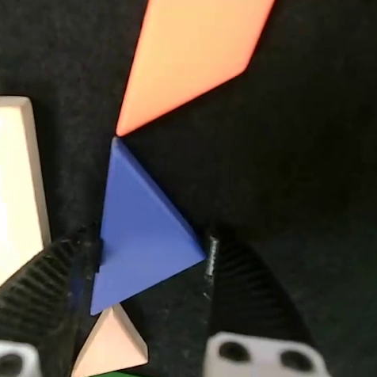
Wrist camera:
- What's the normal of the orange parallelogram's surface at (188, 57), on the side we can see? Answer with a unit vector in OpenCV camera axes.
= (0.12, 0.54, -0.83)
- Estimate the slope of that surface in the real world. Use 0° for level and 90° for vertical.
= 1°
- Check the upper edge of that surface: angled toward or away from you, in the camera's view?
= Toward me
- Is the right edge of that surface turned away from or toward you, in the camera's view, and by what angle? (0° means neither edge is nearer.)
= Away from me by 7°
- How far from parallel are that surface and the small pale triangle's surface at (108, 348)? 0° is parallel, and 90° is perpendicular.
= 6°
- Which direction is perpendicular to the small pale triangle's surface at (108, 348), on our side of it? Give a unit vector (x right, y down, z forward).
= (0.07, 0.45, -0.89)
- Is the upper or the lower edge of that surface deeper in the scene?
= The lower edge
